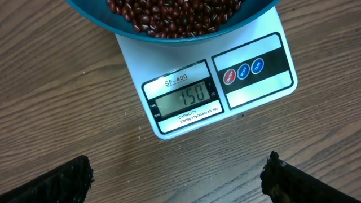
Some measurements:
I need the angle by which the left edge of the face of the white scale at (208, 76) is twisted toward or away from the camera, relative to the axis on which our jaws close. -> 0 degrees.
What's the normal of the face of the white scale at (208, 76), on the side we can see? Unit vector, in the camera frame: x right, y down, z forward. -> [-0.01, 0.12, -0.99]
